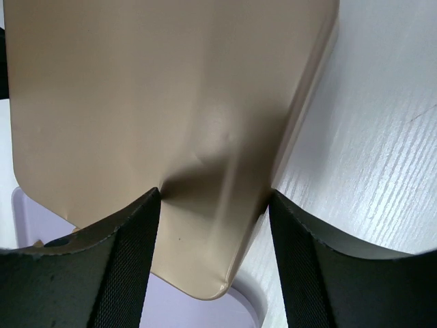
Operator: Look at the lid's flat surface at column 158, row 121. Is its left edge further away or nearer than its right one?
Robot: Further away.
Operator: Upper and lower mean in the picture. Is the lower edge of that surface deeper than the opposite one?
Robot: Yes.
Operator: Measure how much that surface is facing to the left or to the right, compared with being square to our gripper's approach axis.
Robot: 26° left.
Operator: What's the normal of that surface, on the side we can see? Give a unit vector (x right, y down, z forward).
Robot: [-0.39, 0.27, -0.88]
